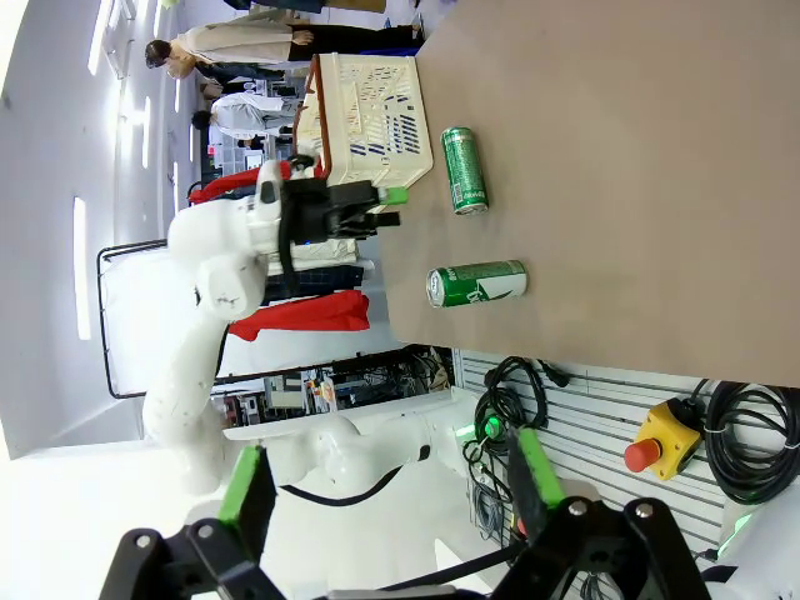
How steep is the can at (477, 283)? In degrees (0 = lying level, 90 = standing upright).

87°

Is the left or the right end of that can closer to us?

left

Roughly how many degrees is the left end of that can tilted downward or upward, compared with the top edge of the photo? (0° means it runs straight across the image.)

7° down

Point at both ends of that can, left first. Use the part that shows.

(426, 289) and (527, 277)

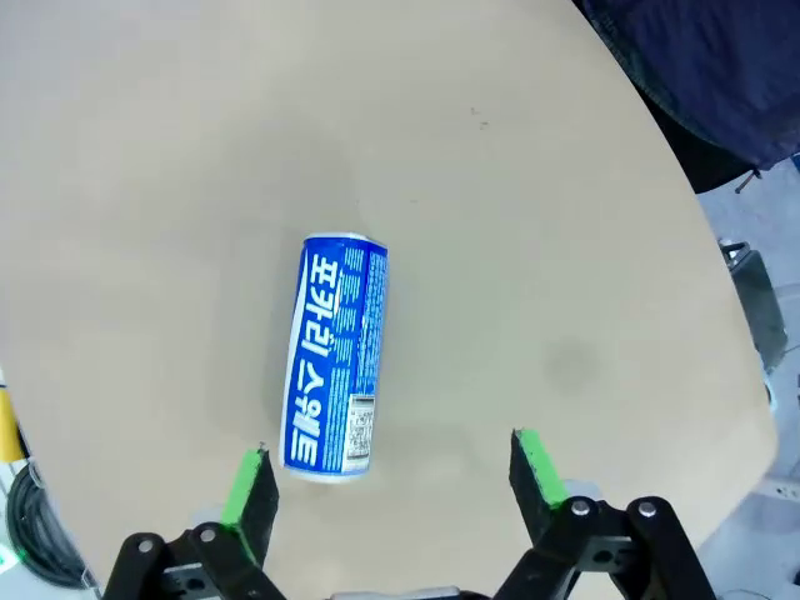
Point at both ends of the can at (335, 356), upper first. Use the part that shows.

(350, 232) and (323, 480)

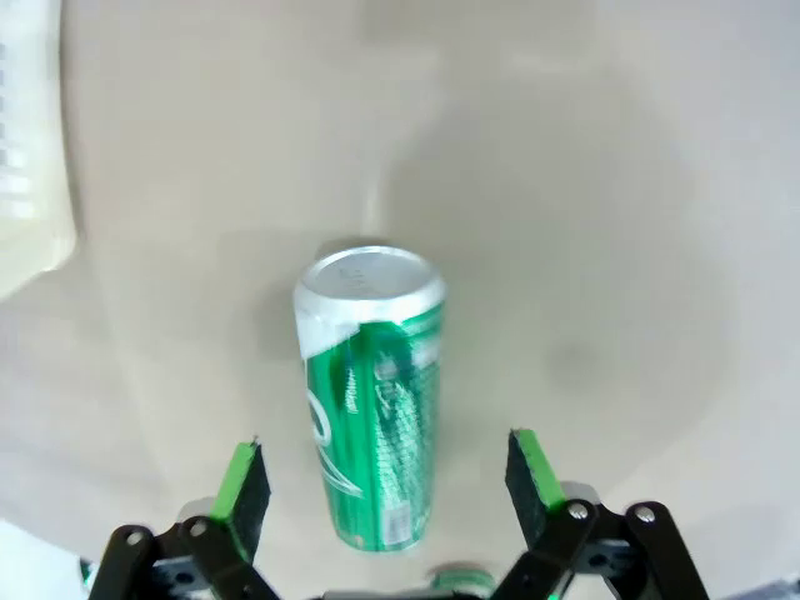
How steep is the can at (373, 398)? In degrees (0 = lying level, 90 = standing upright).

5°

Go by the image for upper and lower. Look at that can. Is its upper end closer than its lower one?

yes

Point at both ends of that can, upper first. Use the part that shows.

(364, 246) and (384, 551)

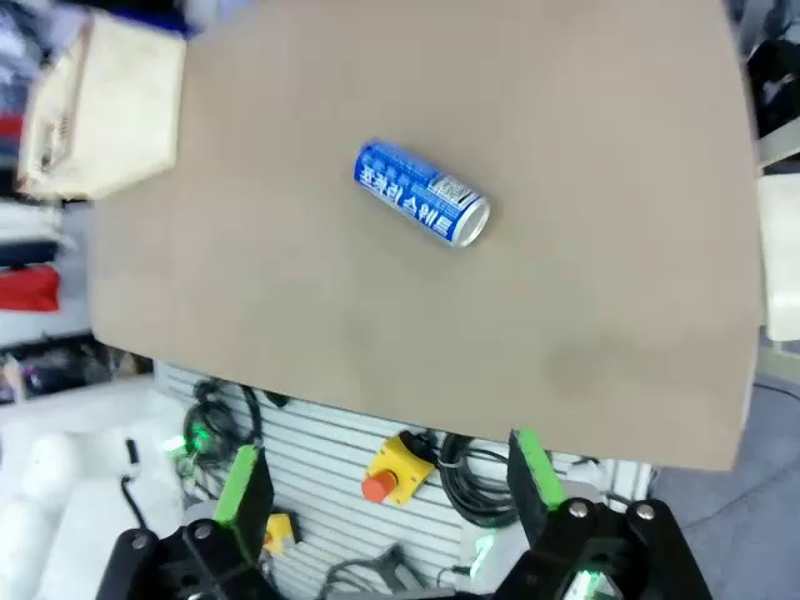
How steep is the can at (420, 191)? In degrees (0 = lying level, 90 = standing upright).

1°

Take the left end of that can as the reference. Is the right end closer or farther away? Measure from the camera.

closer

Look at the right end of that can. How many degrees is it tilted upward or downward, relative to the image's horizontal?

32° down

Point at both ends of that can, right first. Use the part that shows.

(481, 230) and (357, 154)

